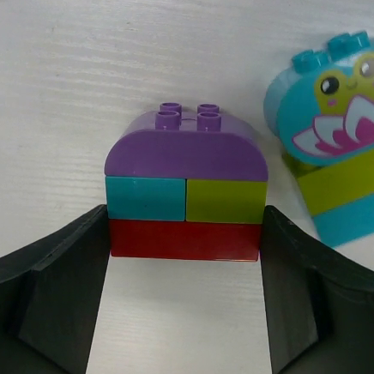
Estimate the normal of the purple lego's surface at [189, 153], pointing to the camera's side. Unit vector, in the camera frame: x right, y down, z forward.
[-0.05, 0.37, -0.93]
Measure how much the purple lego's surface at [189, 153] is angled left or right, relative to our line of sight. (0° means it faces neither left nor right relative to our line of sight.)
2° left
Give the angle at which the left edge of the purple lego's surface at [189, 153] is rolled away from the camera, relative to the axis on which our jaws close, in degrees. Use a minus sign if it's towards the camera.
1
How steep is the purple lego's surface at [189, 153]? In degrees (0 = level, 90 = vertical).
1°
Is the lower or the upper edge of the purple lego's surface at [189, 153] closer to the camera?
the upper edge
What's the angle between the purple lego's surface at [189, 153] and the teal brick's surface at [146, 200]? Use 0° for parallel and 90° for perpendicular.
3°
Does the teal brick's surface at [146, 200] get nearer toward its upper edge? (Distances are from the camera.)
yes
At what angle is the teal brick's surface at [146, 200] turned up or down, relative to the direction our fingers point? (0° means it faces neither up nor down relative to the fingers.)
28° up
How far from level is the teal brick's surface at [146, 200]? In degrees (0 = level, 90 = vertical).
2°
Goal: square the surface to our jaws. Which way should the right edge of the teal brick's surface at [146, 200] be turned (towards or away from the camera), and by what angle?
turn it 2° away from the camera
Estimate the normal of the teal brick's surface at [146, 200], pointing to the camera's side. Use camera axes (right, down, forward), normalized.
[-0.05, 0.41, -0.91]
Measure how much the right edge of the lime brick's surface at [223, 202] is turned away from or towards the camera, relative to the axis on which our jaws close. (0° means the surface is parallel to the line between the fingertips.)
1° towards the camera
